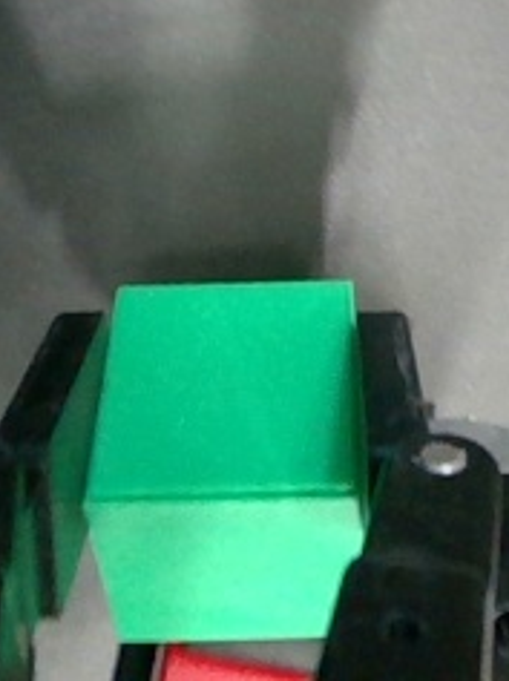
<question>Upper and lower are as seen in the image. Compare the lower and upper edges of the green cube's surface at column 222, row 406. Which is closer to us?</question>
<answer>Lower.</answer>
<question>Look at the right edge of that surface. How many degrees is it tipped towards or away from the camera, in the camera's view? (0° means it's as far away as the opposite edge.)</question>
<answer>2 degrees towards.</answer>
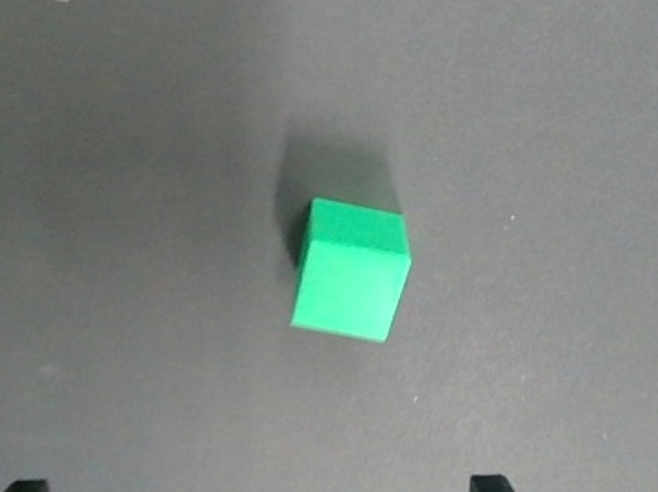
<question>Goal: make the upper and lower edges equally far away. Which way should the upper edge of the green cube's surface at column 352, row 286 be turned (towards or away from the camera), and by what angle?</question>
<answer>Turn it 28 degrees away from the camera.</answer>
